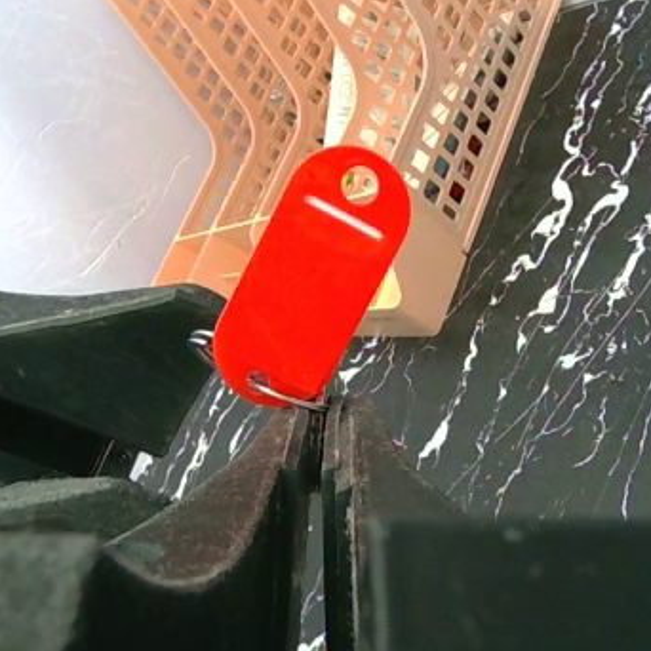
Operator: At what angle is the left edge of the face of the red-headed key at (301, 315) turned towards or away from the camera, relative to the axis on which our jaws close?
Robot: towards by 1 deg
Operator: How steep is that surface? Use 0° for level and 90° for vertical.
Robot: 54 deg
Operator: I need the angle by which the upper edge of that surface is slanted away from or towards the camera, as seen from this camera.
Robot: away by 13 deg
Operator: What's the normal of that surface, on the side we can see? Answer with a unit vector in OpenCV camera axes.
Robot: (0.00, -0.22, -0.98)
